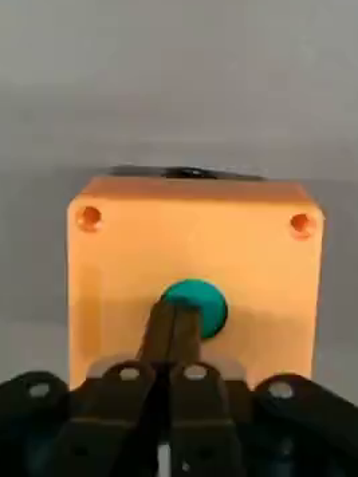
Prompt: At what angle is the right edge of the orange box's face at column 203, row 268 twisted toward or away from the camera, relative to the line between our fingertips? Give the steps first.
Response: Normal (right, down, forward): x=-0.04, y=0.24, z=-0.97
Line between the fingertips: x=1.00, y=0.00, z=-0.07
Result: Away by 1°

